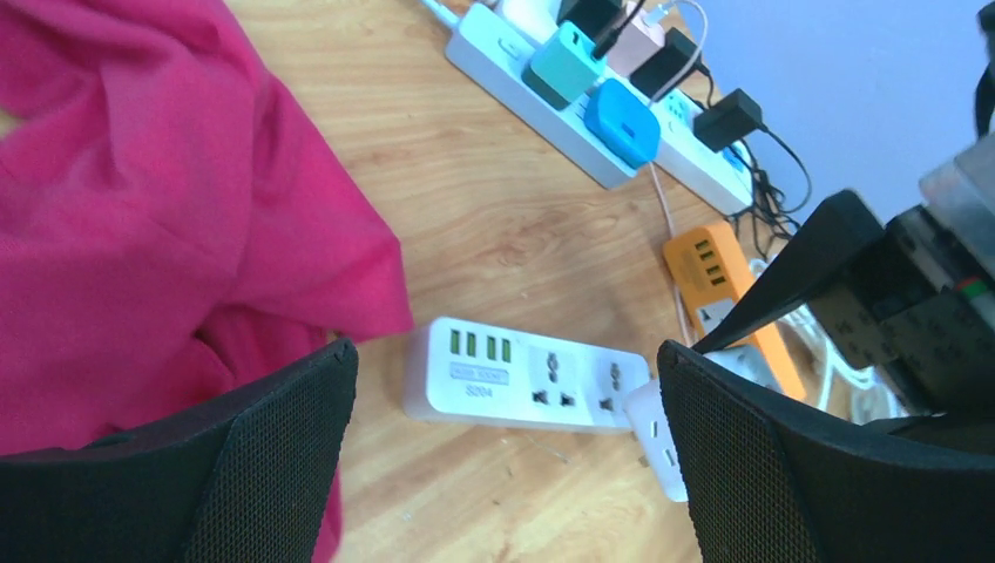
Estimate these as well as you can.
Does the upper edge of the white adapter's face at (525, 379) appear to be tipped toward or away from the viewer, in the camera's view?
Away
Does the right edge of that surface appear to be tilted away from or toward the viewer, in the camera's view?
Away
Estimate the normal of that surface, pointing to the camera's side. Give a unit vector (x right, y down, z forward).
(0.54, -0.32, -0.78)
